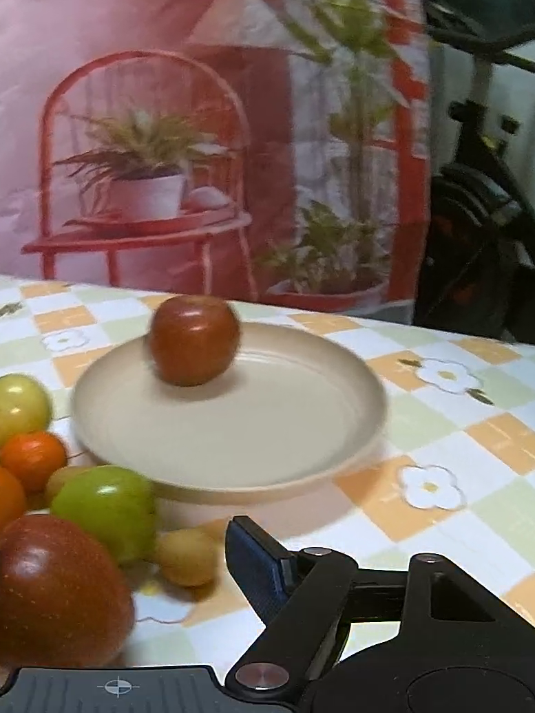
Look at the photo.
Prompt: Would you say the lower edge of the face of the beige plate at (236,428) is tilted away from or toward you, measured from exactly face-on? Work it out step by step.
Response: Normal (right, down, forward): x=0.02, y=-0.88, z=-0.48
Result: Toward me

